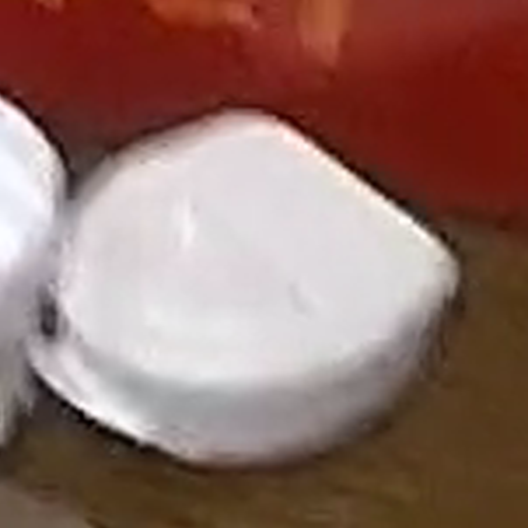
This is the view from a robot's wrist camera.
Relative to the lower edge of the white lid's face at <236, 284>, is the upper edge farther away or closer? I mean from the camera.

Farther away

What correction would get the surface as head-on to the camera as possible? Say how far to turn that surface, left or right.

Turn it 2° left

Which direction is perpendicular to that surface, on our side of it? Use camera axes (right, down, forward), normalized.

[0.03, -0.69, -0.73]

